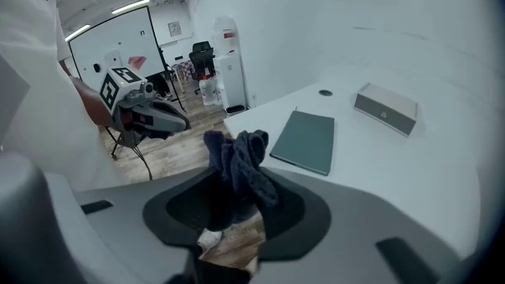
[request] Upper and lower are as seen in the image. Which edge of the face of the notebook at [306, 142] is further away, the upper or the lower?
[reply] The upper edge.
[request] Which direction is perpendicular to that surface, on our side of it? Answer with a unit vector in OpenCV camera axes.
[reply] (-0.06, -0.69, -0.73)
